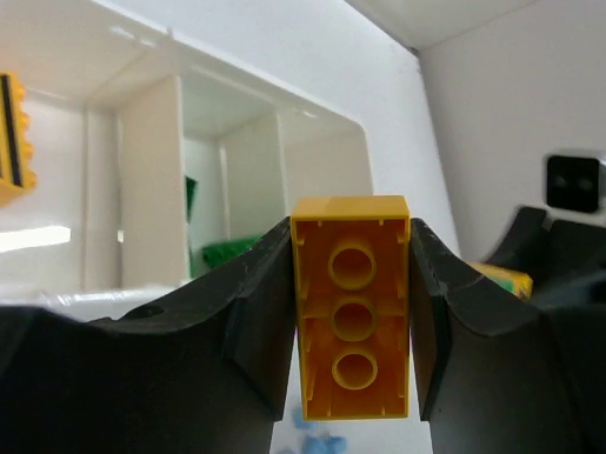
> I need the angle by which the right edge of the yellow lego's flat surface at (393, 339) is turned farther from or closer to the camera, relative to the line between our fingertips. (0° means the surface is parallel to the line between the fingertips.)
3 deg farther
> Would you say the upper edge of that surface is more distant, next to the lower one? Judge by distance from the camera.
no
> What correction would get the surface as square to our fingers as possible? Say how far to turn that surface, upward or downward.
turn it 41 deg down
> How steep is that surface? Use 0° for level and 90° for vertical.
64 deg
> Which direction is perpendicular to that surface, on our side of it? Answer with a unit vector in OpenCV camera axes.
[-0.11, 0.27, -0.96]
